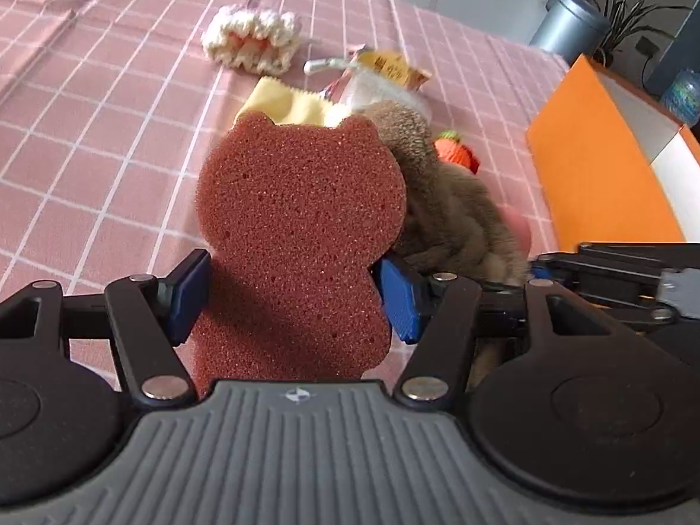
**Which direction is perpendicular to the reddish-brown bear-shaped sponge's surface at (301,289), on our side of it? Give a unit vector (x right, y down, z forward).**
x=0.06, y=0.18, z=-0.98

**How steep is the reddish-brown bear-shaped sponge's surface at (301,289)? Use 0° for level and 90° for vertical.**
45 degrees

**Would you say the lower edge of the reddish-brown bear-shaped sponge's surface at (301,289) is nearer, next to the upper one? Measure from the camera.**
no

